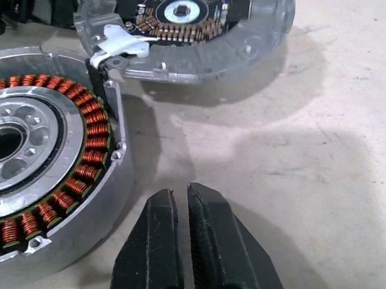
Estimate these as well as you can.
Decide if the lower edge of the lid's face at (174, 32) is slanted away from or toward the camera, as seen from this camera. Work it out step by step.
Normal (right, down, forward): [0.04, -0.63, -0.78]
Result: Toward the camera

